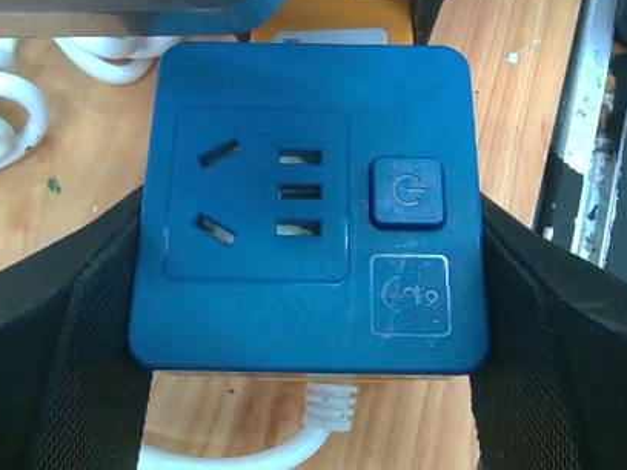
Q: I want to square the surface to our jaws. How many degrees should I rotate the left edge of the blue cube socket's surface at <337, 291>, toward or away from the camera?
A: 0 degrees
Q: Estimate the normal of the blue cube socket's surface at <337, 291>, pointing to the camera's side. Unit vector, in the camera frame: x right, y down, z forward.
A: [-0.01, -0.21, -0.98]
